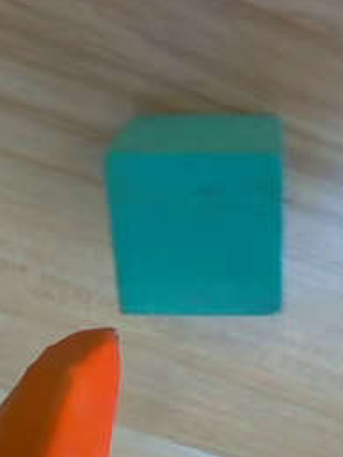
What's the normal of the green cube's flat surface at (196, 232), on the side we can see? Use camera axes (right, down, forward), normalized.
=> x=-0.11, y=0.34, z=-0.93
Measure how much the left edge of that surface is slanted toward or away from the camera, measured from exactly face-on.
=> 5 degrees away
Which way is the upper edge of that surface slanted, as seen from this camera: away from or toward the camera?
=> toward
